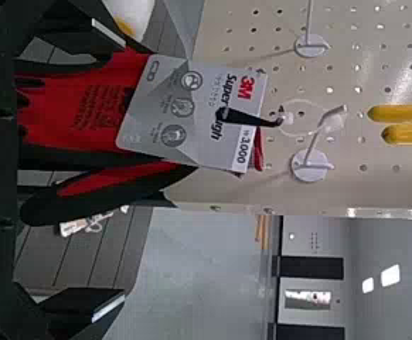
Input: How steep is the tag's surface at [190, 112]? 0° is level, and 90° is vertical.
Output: 11°
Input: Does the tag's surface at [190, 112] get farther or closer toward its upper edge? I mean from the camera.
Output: farther
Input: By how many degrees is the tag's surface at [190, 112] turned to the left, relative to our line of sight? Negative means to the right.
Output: 10
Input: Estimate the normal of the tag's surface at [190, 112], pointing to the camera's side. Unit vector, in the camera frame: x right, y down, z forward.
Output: [-0.12, -0.31, -0.94]
